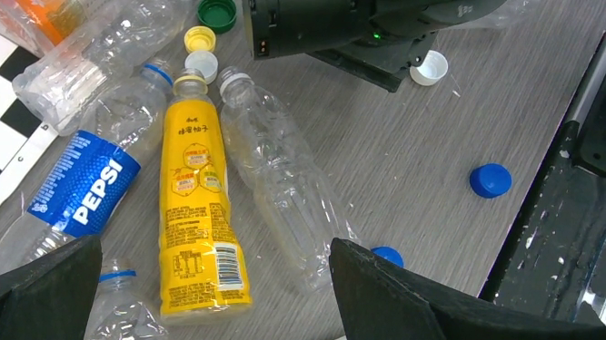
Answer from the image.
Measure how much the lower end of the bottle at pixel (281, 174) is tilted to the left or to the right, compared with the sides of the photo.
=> right by 26°
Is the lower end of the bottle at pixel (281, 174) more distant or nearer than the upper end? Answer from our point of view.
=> nearer
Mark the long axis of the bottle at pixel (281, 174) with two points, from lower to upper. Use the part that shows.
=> (333, 283) and (229, 67)
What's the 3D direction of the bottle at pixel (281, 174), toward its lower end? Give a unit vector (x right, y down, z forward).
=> (0.42, 0.83, -0.37)
